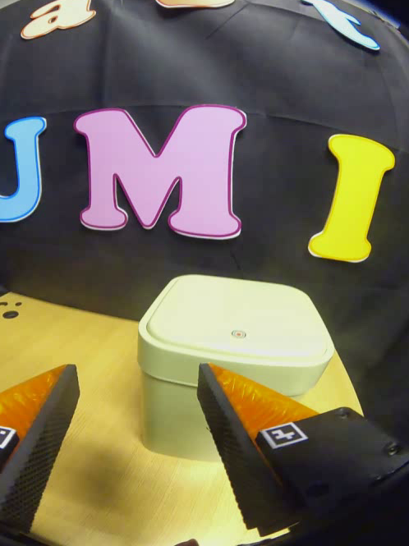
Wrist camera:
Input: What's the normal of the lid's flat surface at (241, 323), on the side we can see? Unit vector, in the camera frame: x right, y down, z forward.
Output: x=0.10, y=-0.93, z=-0.35
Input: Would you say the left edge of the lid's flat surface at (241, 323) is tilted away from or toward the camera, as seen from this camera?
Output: toward the camera
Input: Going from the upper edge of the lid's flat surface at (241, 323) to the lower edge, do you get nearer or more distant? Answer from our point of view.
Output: nearer
